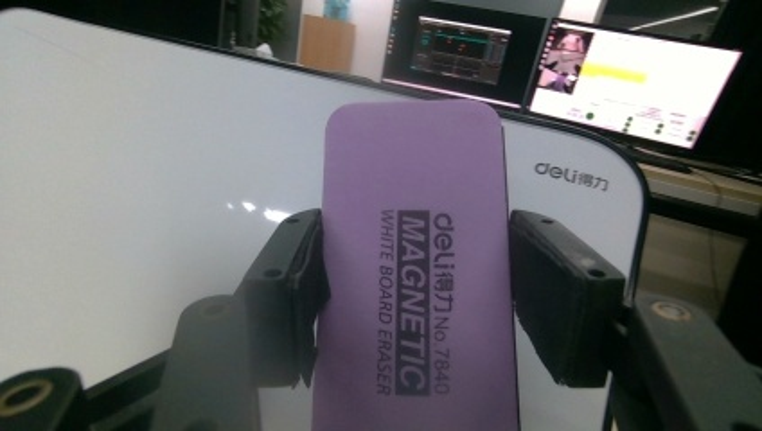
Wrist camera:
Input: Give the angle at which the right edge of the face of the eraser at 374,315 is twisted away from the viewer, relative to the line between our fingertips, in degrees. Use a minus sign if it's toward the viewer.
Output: 4
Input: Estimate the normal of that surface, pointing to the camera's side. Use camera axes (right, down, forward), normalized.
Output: (0.09, -0.11, -0.99)
